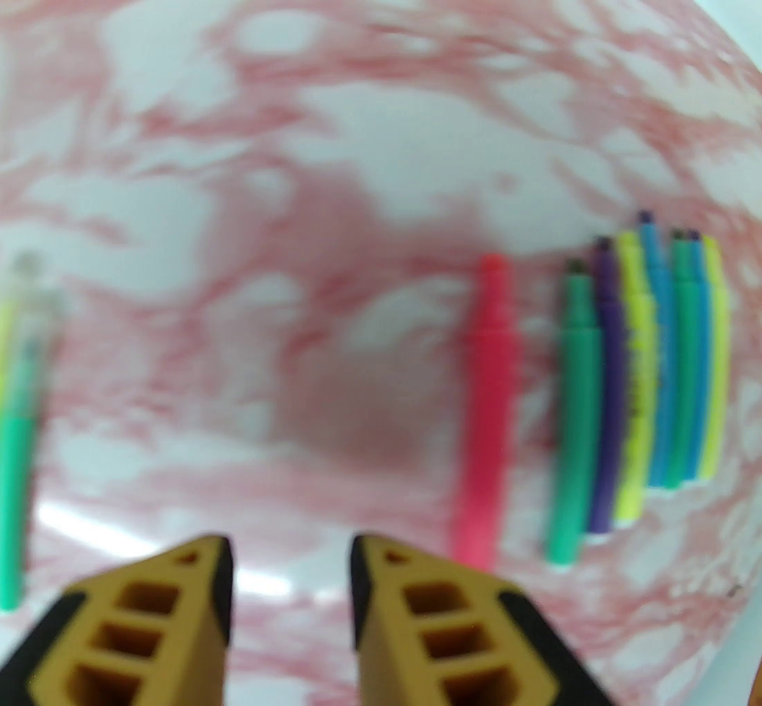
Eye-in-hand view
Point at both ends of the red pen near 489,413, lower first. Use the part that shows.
469,570 and 492,254

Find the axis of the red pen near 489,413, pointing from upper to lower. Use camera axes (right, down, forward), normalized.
[-0.03, 1.00, -0.02]

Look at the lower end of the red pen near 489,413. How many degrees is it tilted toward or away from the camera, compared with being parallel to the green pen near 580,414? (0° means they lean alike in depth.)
toward the camera by 3°

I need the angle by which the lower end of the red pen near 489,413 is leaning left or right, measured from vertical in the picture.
left by 4°

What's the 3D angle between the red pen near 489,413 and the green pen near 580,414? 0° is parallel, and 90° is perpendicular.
4°

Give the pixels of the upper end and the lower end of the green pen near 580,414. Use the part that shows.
576,260 and 561,565

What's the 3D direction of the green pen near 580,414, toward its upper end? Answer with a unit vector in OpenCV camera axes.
[-0.02, -1.00, -0.02]

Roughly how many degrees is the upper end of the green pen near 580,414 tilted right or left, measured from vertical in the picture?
right by 3°

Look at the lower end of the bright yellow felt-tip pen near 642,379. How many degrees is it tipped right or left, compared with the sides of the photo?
left by 1°

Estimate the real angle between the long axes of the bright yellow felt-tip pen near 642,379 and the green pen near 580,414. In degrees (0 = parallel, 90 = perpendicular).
0°

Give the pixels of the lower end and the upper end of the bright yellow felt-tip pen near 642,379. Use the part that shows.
626,525 and 633,232

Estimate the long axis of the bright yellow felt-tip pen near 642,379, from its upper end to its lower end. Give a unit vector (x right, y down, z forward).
[0.02, 1.00, 0.01]

